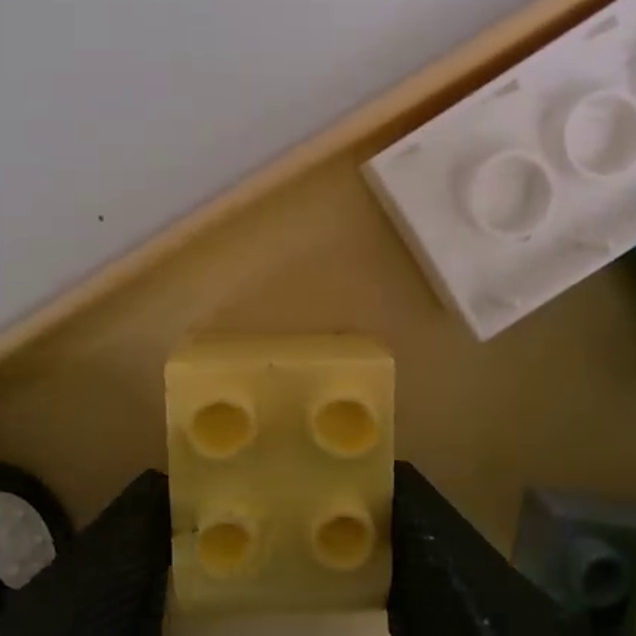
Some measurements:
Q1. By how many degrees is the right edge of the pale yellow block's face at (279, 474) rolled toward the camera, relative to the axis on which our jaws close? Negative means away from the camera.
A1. -1

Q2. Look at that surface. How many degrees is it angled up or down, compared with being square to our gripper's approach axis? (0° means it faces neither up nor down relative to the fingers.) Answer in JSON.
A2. {"direction": "up", "degrees": 22}

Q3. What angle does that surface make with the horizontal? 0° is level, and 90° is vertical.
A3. 2 deg.

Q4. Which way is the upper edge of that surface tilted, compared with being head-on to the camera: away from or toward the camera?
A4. Toward.

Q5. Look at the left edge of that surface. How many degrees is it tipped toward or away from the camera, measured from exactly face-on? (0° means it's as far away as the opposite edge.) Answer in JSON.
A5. {"direction": "toward", "degrees": 2}

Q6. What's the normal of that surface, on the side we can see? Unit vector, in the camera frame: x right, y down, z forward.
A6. x=0.09, y=0.12, z=-0.99

